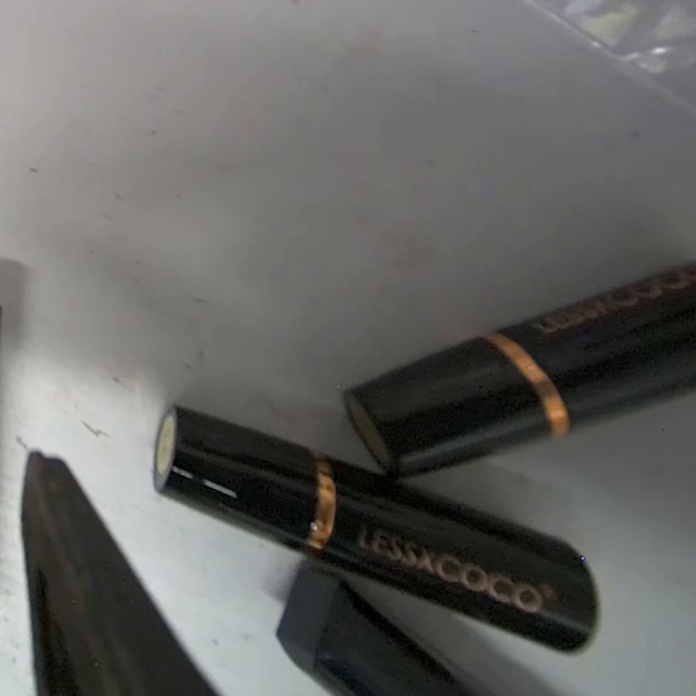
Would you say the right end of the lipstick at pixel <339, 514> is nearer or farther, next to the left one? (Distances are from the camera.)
farther

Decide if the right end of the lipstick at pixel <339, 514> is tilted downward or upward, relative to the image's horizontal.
downward

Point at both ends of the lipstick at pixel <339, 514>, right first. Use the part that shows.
<596, 608> and <155, 448>

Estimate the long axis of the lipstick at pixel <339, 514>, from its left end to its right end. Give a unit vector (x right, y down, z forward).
(0.91, 0.22, 0.36)

